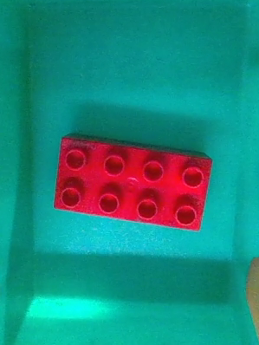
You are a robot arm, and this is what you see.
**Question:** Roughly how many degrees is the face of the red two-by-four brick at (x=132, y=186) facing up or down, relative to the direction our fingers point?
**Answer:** 18 degrees up.

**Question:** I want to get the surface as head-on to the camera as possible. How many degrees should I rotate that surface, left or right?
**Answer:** 0 degrees.

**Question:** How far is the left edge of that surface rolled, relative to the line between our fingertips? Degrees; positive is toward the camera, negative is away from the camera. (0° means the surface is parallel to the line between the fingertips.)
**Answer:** -3

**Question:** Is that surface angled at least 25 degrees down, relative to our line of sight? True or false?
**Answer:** False.

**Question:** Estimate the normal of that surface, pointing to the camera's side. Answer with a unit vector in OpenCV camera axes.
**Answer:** x=-0.02, y=0.20, z=-0.98

